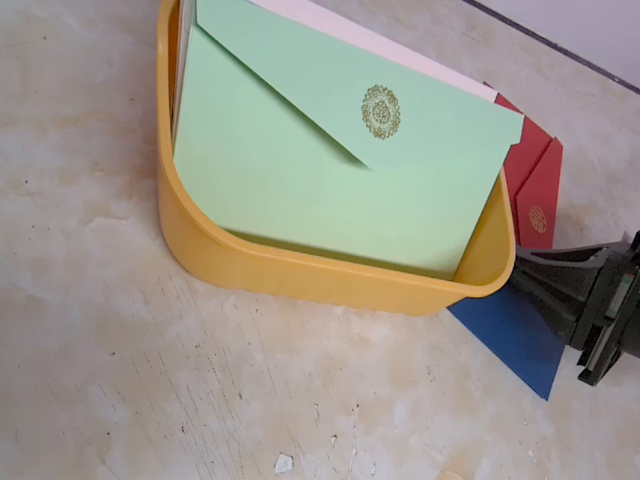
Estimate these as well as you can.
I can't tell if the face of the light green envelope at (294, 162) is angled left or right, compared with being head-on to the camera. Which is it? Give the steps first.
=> Normal (right, down, forward): x=0.32, y=0.33, z=-0.89
Result: right
